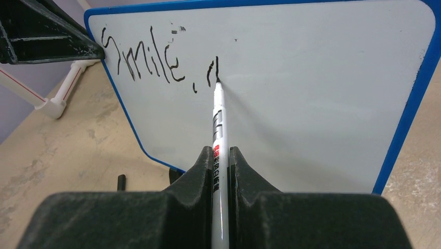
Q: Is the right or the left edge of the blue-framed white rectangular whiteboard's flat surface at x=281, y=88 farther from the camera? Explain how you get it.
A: Normal (right, down, forward): (-0.49, 0.56, -0.67)
Result: the left edge
